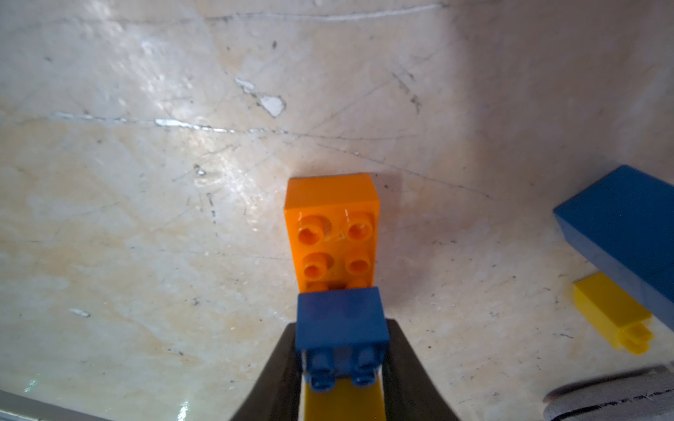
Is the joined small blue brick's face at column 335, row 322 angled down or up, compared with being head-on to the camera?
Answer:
up
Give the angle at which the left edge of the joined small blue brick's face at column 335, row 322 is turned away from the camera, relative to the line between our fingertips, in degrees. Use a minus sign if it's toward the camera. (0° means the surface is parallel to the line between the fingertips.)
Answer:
1
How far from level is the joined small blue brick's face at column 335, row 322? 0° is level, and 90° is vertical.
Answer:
87°
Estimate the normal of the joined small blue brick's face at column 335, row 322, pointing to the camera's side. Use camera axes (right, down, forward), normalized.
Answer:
(-0.01, -0.78, -0.62)
